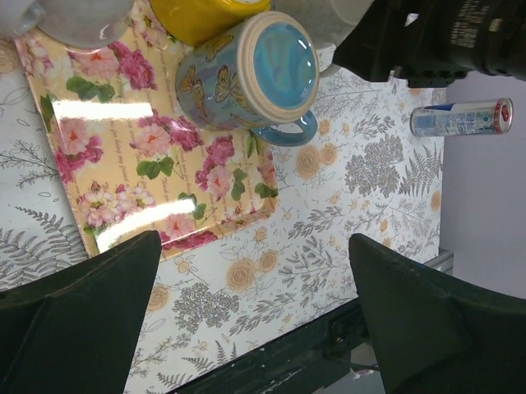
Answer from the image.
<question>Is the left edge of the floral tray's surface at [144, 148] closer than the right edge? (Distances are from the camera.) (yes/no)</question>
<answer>yes</answer>
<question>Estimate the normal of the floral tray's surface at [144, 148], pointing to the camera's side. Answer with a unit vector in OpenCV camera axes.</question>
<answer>[0.58, 0.12, -0.80]</answer>
